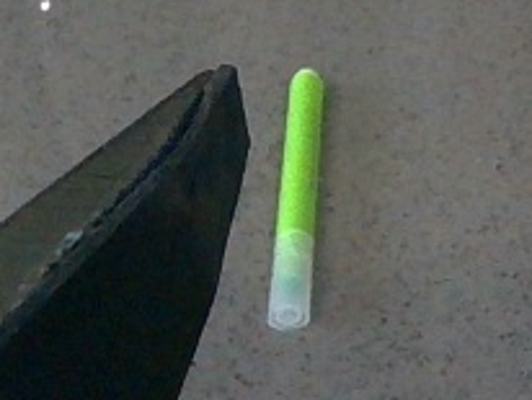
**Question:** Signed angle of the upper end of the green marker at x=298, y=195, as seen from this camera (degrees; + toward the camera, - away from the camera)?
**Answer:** -41

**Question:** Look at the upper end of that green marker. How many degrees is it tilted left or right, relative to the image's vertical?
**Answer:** Right by 5 degrees

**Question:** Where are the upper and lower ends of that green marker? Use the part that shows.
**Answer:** x=309, y=70 and x=287, y=329

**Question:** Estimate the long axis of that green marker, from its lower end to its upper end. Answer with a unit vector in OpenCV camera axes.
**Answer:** (0.07, -0.76, 0.65)

